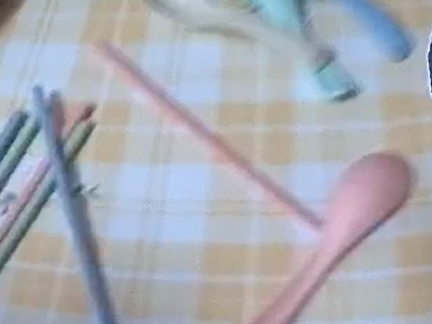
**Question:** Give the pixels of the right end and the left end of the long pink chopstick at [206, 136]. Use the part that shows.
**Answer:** [320, 228] and [95, 40]

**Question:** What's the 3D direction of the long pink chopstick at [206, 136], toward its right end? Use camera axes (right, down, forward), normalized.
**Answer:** [0.67, 0.59, -0.46]

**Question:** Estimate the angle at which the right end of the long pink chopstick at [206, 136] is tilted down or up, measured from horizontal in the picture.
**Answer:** 40 degrees down

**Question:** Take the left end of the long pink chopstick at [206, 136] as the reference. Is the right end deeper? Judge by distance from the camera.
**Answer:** no

